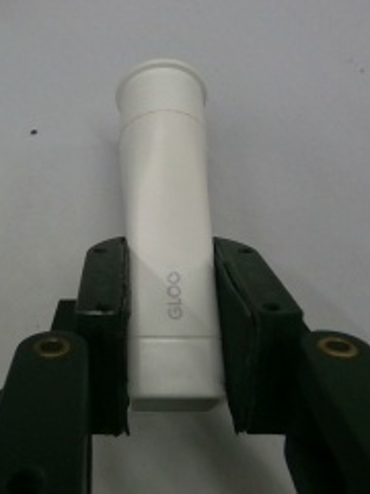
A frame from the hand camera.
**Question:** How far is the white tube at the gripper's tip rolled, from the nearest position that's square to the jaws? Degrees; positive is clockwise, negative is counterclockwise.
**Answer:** -3

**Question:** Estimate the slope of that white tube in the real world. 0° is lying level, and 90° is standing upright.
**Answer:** 7°.

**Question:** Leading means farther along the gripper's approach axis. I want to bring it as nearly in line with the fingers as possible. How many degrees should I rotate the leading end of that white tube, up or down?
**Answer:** Turn it down by 50°.

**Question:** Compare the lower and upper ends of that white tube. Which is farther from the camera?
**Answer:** Upper.

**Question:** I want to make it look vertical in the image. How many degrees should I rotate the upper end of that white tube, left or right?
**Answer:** Turn it right by 4°.

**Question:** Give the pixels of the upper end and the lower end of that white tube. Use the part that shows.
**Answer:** (x=155, y=60) and (x=181, y=409)

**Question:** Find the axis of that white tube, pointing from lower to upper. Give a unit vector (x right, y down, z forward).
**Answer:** [-0.08, -0.93, 0.36]

